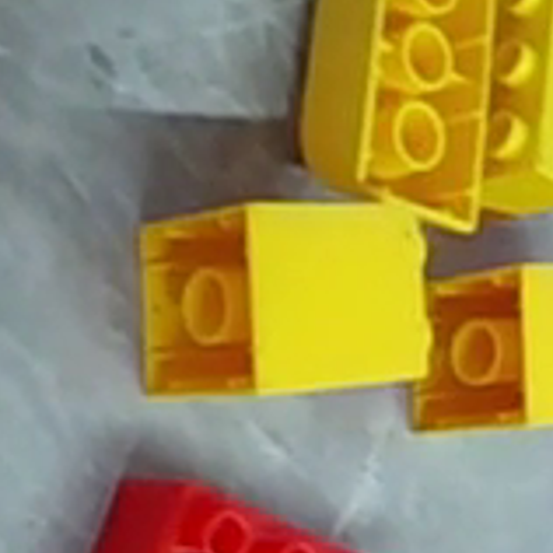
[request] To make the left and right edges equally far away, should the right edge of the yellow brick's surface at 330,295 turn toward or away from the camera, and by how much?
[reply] Turn it toward the camera by 42 degrees.
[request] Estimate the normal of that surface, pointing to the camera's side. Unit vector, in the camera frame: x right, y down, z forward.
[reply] x=0.63, y=-0.10, z=-0.77
